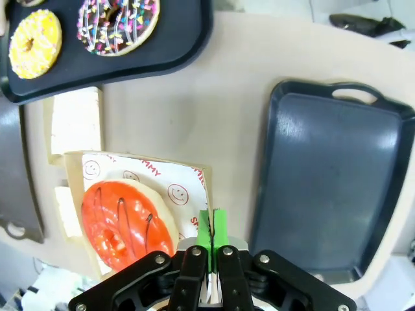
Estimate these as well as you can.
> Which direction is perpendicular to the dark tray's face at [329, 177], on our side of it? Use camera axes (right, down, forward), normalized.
x=-0.10, y=0.28, z=-0.95
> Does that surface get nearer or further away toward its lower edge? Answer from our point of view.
Further away.
